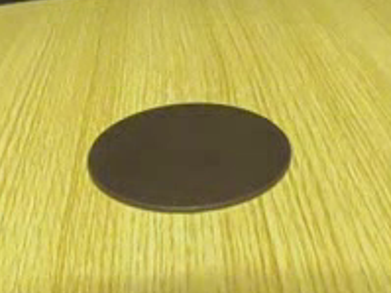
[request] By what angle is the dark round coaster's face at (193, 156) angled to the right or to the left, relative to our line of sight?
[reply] Left by 2°
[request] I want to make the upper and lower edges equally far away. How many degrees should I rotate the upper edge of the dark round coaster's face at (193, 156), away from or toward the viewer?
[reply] Turn it toward the viewer by 54°
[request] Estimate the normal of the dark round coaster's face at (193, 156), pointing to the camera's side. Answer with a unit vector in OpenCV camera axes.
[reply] x=-0.02, y=-0.82, z=-0.58
